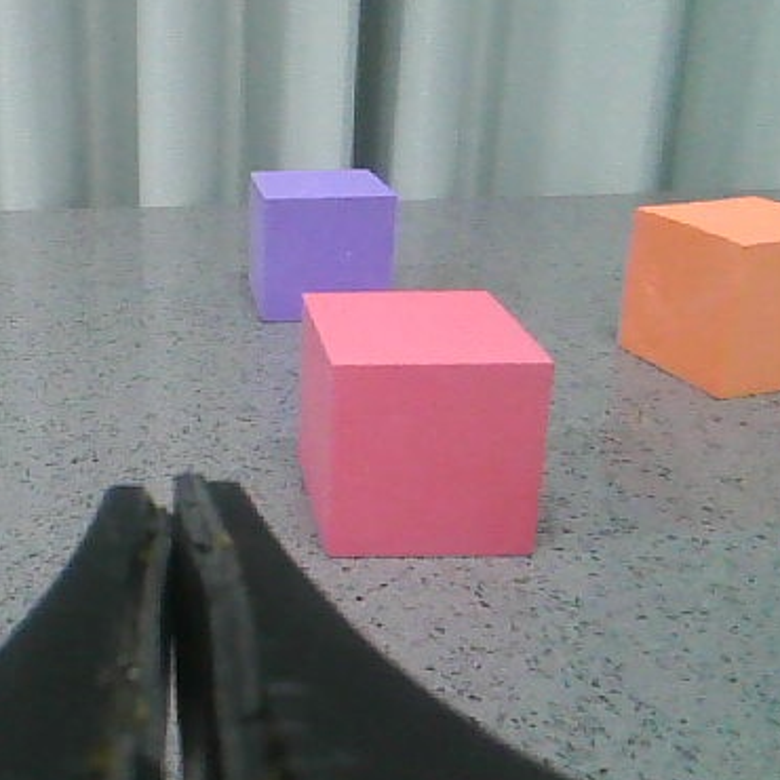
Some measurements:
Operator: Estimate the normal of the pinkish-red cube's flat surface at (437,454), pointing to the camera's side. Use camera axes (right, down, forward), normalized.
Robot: x=0.19, y=0.41, z=-0.89
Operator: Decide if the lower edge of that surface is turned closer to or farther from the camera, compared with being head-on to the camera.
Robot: farther from the camera
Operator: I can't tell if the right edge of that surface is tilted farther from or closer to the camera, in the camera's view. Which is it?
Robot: farther from the camera
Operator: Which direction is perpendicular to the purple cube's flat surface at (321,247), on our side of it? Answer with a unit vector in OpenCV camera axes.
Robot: x=0.27, y=0.42, z=-0.87
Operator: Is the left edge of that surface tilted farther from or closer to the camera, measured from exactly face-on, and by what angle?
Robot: 13° closer to the camera
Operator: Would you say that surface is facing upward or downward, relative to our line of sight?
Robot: downward
